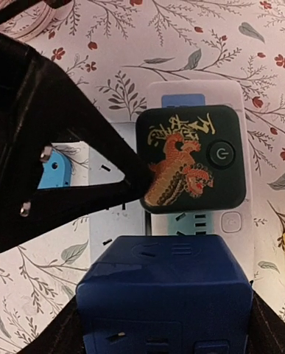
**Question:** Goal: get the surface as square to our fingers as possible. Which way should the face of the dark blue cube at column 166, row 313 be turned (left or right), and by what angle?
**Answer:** turn it right by 3 degrees

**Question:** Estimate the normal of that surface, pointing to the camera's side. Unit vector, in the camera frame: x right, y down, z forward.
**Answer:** [-0.12, 0.01, -0.99]

